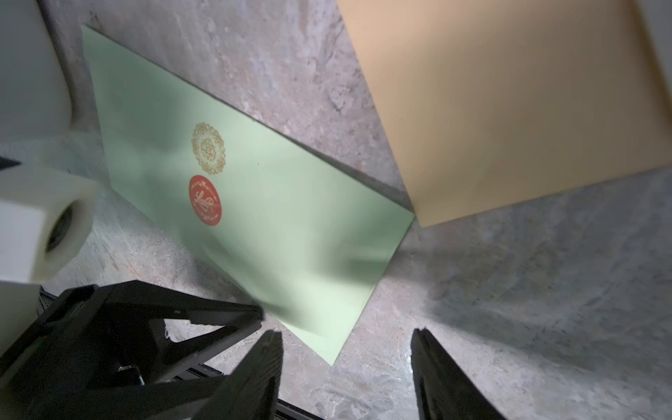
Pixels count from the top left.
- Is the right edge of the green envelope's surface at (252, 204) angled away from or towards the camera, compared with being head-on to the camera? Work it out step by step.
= Normal (right, down, forward): [-0.42, 0.37, -0.83]
Result: towards
